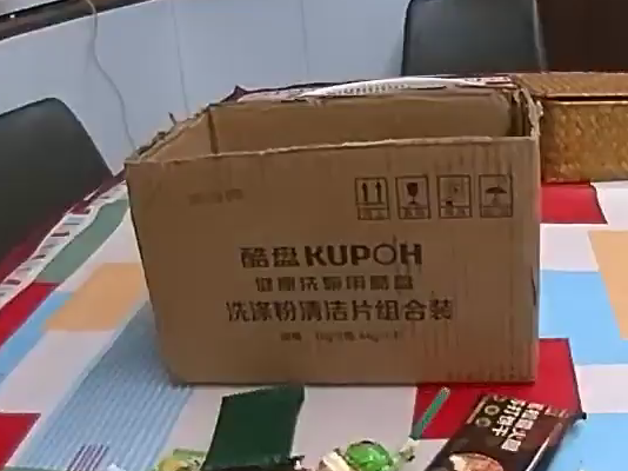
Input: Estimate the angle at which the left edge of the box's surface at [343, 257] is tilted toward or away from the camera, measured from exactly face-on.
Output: 12° away from the camera
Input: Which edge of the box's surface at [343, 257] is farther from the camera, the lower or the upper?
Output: the lower edge
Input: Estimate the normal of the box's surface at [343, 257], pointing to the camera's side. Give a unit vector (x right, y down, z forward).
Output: (-0.23, 0.40, -0.89)
